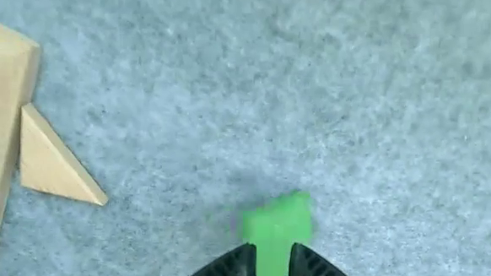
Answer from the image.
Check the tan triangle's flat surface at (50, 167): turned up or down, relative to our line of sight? down
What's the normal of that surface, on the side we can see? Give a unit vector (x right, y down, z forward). (-0.06, 0.25, -0.97)
